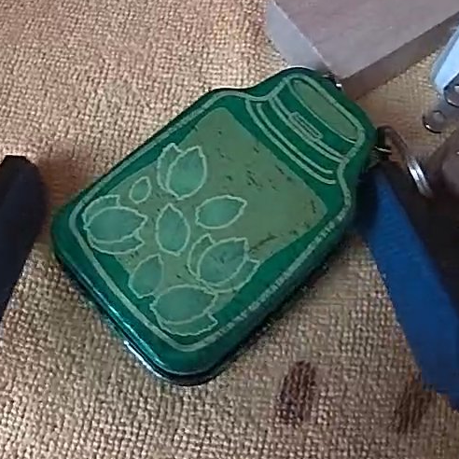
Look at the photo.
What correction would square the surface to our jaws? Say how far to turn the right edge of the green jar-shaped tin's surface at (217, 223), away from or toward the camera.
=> 0 degrees
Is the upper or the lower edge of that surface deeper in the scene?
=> The upper edge
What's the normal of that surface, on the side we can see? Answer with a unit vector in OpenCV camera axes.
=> [0.06, -0.27, -0.96]
